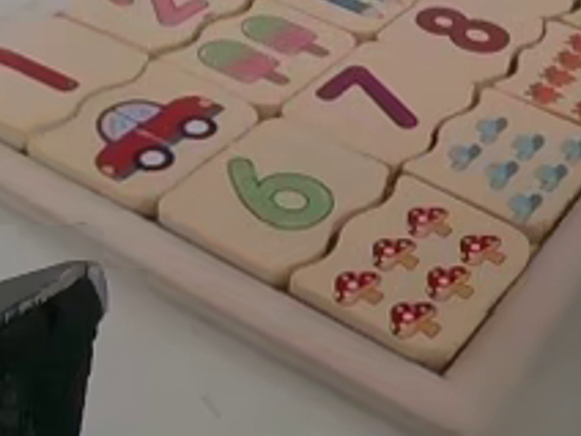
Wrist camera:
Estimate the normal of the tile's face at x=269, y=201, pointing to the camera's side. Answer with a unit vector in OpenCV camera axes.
x=0.09, y=-0.75, z=-0.65
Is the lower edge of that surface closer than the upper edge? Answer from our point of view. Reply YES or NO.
YES
